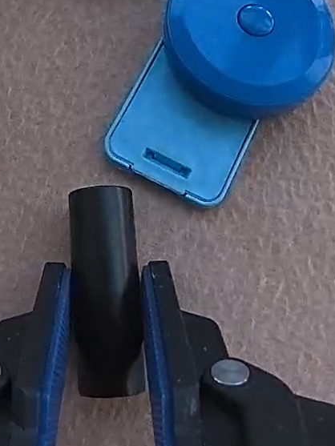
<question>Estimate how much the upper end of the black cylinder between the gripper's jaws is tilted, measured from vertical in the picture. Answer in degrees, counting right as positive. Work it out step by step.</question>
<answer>Ends: upper (97, 185); lower (116, 397)
Result: -5</answer>
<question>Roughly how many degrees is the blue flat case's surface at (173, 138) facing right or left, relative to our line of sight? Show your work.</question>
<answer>Normal (right, down, forward): [0.08, -0.14, -0.99]
Result: right by 6°</answer>
